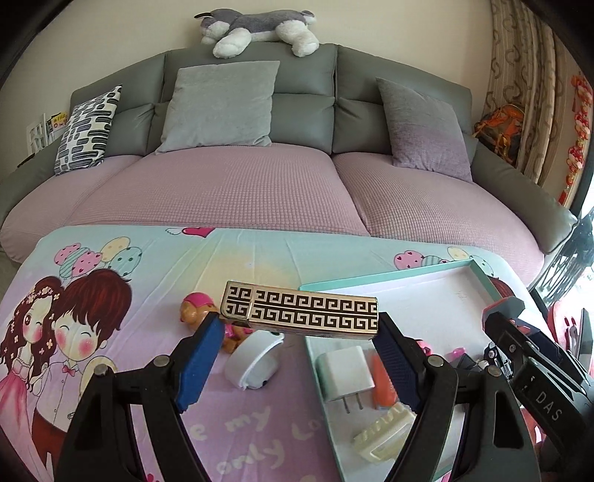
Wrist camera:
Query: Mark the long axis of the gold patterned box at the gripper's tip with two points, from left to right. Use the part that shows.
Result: column 222, row 300 and column 378, row 320
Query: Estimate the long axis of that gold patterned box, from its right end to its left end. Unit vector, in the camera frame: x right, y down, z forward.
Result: [-0.99, -0.12, 0.05]
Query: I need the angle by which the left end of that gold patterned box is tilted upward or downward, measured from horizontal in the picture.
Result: Up by 7°
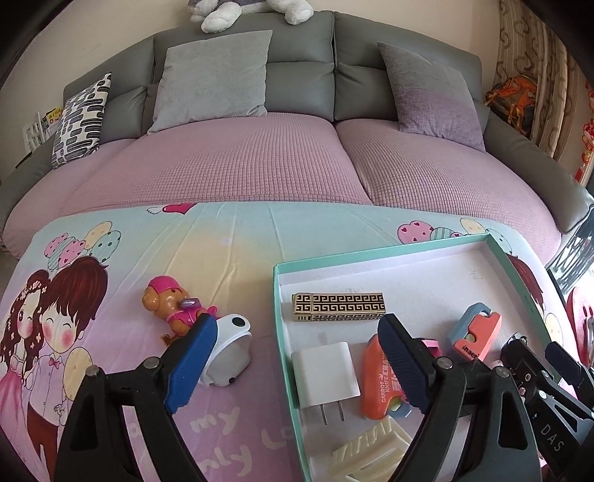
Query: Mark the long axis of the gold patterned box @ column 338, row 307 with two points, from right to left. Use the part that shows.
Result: column 385, row 305 and column 291, row 307
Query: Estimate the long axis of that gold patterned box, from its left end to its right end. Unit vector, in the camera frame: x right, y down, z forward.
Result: [1.00, 0.01, 0.00]
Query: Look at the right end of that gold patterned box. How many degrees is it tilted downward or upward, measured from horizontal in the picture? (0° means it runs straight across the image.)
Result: Up by 1°
